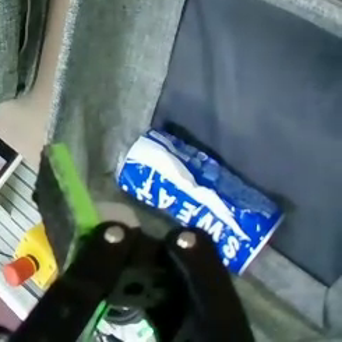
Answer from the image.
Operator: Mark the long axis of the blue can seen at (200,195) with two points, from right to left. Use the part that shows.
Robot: (268,241) and (130,148)
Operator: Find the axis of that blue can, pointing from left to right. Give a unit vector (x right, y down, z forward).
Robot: [0.82, 0.54, -0.19]
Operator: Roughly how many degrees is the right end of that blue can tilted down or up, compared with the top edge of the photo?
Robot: 34° down
